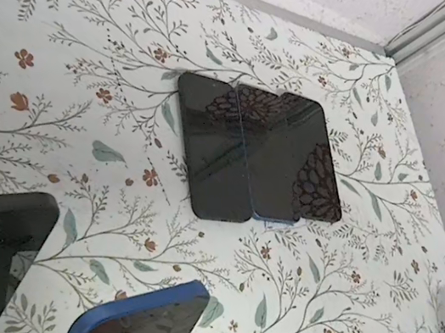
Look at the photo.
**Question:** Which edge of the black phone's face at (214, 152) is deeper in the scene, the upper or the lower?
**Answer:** the upper edge

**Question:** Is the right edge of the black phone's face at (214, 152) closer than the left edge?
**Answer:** no

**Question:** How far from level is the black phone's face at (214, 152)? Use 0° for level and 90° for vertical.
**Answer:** 1°

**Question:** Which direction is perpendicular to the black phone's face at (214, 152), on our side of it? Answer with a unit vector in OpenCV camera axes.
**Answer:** x=0.59, y=-0.37, z=-0.71

